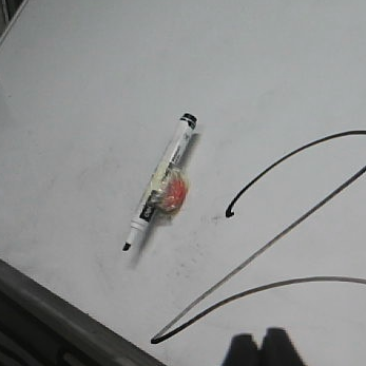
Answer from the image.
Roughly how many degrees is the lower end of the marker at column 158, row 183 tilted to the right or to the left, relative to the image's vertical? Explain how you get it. Ends: lower column 125, row 251; upper column 191, row 115
Result: left by 26 degrees
